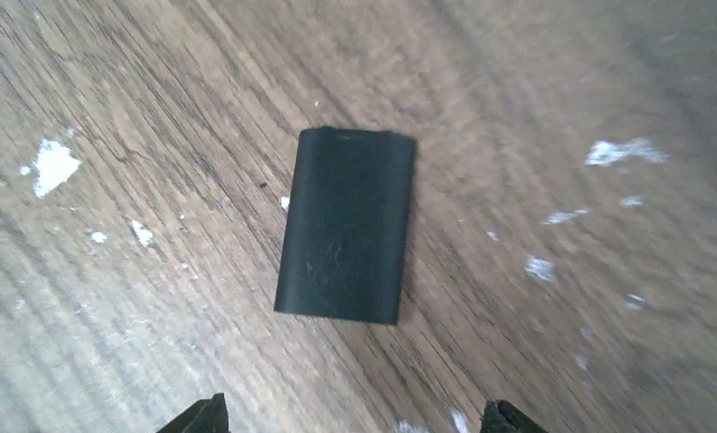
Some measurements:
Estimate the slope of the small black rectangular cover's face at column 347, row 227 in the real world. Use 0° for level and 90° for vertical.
6 degrees
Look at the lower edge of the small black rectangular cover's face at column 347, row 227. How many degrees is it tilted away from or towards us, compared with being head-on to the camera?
Towards by 15 degrees
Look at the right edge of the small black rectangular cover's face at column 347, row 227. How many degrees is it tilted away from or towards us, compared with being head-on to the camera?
Towards by 5 degrees
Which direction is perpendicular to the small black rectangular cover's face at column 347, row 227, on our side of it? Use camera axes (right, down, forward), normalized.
(-0.06, -0.28, -0.96)
